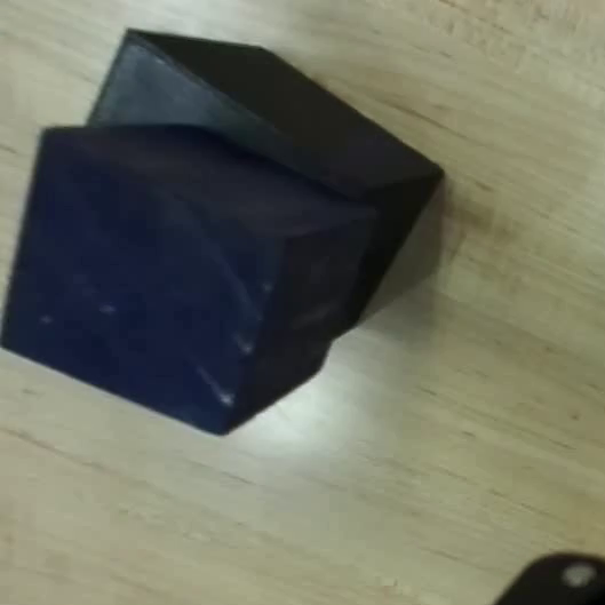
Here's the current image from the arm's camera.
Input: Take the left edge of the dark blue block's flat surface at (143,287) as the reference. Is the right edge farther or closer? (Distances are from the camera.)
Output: closer
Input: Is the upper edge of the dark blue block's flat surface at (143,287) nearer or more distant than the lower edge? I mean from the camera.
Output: nearer
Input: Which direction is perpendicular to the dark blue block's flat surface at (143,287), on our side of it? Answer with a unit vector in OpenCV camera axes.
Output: (-0.39, 0.20, -0.90)
